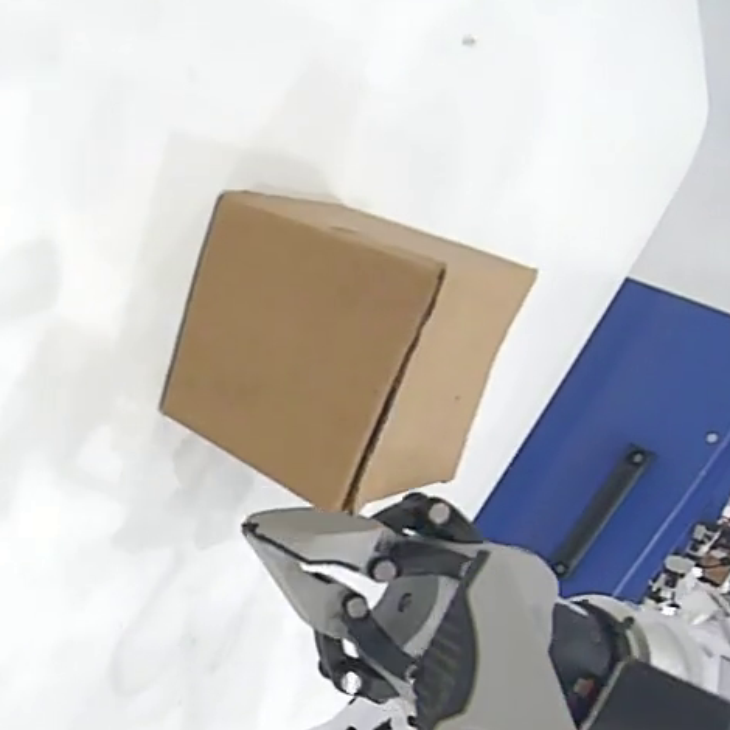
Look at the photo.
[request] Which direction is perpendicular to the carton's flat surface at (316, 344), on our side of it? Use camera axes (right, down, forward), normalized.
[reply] x=-0.40, y=0.10, z=-0.91
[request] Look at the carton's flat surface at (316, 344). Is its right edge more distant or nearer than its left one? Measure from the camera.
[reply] Nearer.
